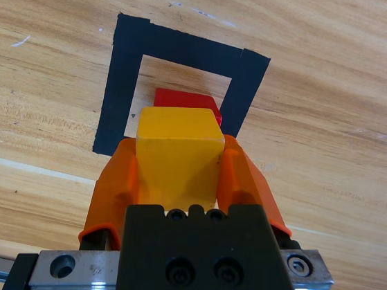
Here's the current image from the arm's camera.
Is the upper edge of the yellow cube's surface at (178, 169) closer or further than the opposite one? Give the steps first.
Normal (right, down, forward): (0.11, 0.52, -0.85)
Result: Closer.
